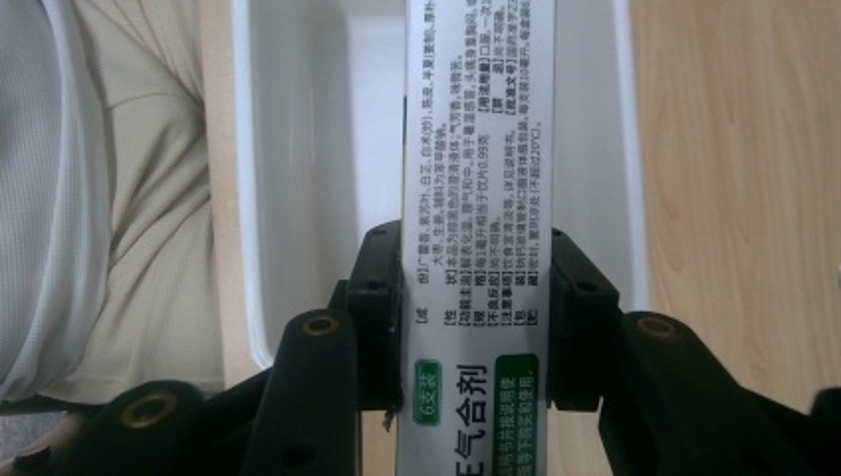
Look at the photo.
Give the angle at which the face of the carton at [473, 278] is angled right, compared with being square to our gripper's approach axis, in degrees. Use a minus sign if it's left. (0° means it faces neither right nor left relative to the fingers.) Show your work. Normal (right, down, forward): [0.00, -0.03, -1.00]
Fingers: [-0.01, -0.31, 0.95]
Result: 0
